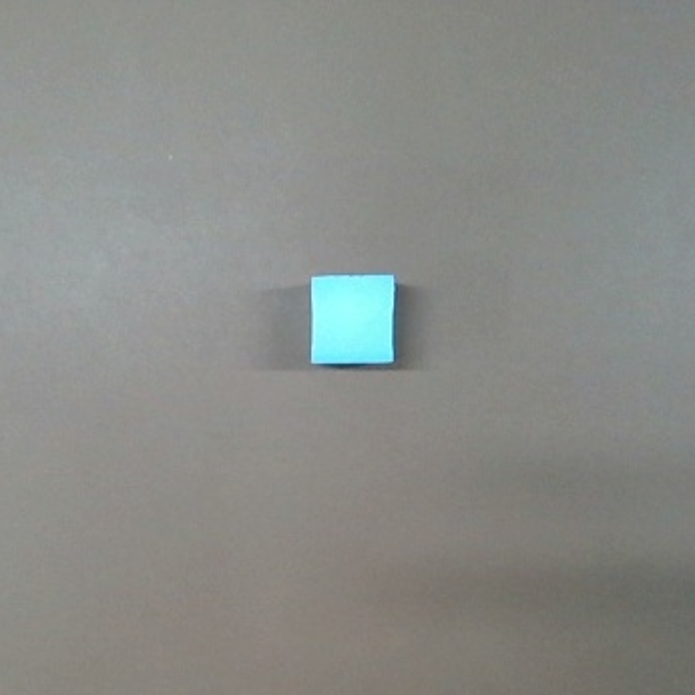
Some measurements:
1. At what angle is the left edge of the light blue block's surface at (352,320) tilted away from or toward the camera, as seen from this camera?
toward the camera by 3°
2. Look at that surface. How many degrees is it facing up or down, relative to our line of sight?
up by 3°
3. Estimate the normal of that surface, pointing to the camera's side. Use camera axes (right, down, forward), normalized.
x=0.04, y=-0.01, z=-1.00
